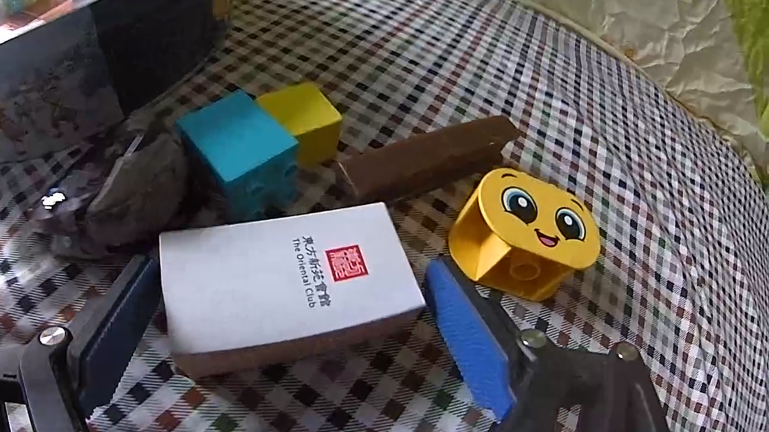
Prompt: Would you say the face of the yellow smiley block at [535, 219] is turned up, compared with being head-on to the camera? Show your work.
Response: Normal (right, down, forward): (0.25, -0.53, -0.81)
Result: yes

